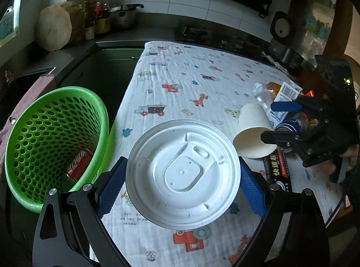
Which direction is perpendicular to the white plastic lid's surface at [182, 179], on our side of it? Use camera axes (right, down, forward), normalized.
(-0.10, -0.45, -0.89)

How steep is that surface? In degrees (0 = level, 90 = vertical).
18°

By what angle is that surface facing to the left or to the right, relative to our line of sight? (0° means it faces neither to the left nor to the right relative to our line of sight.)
5° left

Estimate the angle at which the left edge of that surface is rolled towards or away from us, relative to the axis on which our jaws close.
6° away

